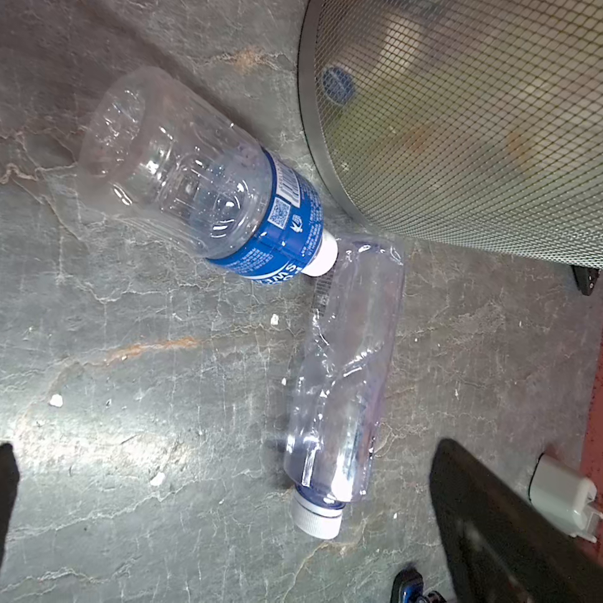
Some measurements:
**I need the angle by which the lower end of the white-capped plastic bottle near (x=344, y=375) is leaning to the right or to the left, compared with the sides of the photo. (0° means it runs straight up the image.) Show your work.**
Ends: lower (x=310, y=534); upper (x=373, y=237)
Result: 12 degrees left.

